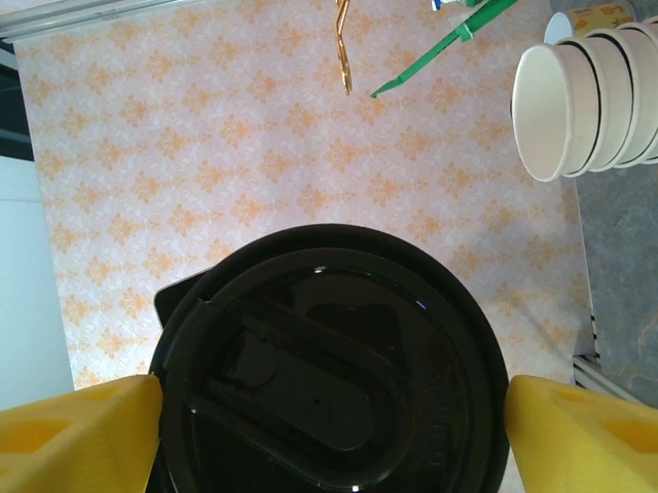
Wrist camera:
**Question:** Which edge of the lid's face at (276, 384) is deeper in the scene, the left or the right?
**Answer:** left

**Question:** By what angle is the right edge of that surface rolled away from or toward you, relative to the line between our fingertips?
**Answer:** 5° toward

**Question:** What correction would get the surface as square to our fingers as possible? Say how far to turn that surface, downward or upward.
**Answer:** turn it 36° down

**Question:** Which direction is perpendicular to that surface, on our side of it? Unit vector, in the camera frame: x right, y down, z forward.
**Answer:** x=-0.11, y=-0.16, z=-0.98

